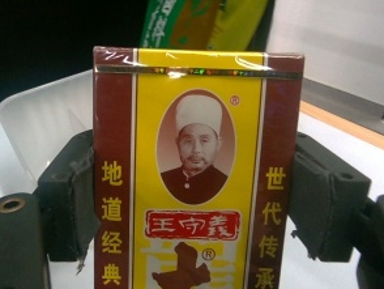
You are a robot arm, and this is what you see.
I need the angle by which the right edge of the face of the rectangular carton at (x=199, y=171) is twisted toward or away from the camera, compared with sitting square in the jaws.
0 degrees
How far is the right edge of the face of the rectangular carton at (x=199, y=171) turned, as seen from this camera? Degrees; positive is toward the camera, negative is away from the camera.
-7
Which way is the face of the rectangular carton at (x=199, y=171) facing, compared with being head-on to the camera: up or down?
down
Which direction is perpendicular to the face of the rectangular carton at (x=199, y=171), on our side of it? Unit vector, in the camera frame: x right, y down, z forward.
x=0.10, y=0.19, z=-0.98
